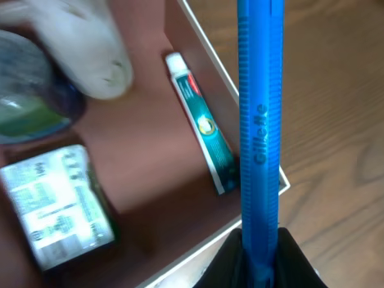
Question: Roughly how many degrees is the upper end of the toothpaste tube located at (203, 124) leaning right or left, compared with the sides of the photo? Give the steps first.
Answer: Ends: upper (172, 53); lower (232, 189)
Result: 24 degrees left

